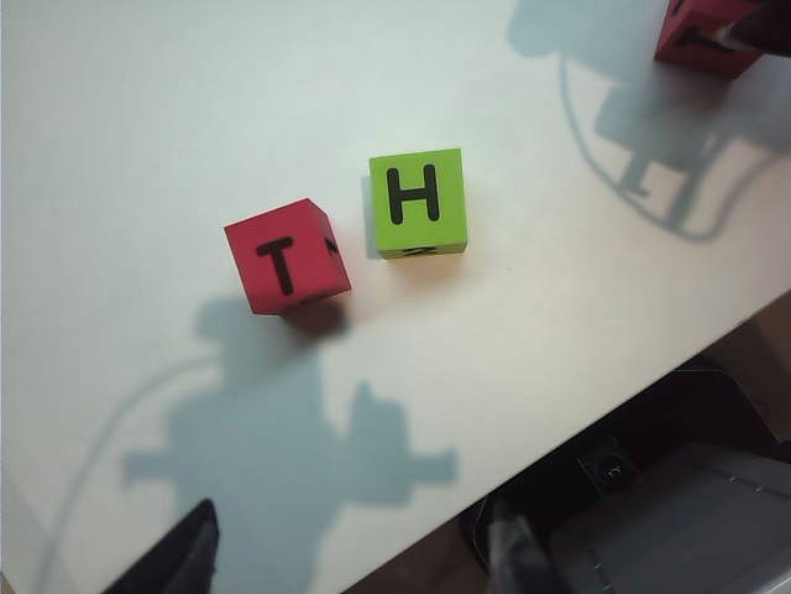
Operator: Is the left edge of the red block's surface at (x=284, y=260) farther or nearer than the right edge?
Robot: farther
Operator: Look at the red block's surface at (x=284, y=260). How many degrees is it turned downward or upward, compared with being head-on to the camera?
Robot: upward by 6 deg
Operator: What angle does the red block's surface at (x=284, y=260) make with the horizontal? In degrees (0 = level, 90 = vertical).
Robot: 1 deg
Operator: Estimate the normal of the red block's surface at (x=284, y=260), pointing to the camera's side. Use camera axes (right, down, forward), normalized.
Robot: [-0.07, -0.04, -1.00]
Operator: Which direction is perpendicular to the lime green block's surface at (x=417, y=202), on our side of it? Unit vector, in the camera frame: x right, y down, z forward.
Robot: [-0.07, -0.03, -1.00]
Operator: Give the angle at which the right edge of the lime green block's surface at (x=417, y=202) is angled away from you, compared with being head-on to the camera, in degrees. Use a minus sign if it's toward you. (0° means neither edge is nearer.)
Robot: -2
